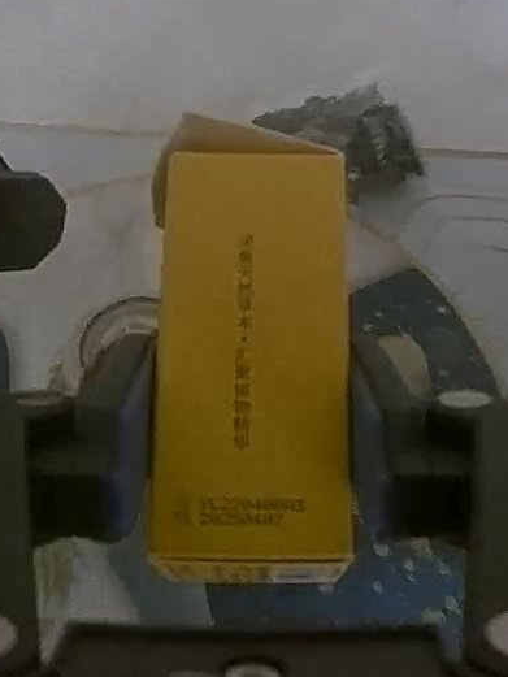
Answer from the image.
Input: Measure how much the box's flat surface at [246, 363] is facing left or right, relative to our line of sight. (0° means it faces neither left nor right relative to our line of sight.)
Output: Right by 1 degree.
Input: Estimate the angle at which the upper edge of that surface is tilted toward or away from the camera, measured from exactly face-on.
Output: Away from the camera by 17 degrees.
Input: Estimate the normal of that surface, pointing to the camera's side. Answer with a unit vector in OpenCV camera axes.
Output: [0.02, -0.31, -0.95]
